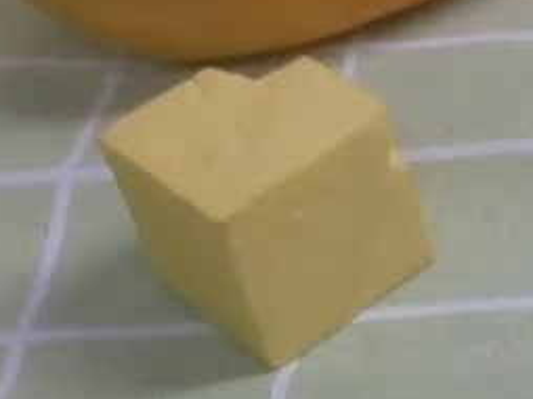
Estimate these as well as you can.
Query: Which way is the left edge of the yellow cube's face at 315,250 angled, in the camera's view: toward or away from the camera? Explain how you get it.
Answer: Normal (right, down, forward): [0.54, 0.38, -0.75]
Result: Toward the camera.
